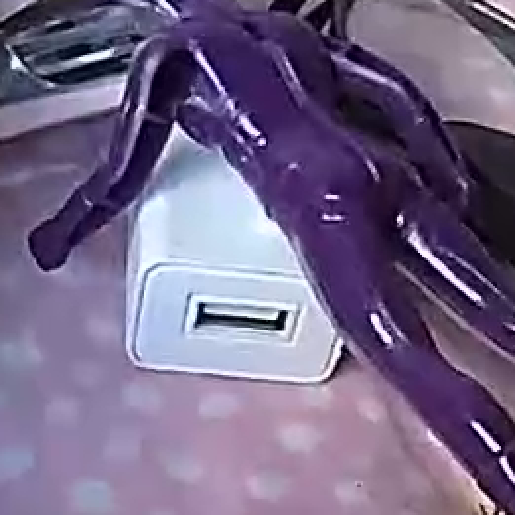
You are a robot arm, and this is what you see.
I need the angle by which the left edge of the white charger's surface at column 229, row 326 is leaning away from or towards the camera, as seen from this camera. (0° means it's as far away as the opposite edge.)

4° towards.

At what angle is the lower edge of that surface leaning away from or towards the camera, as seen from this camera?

36° away.

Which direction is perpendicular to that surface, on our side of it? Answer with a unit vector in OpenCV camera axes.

[0.07, 0.54, -0.84]

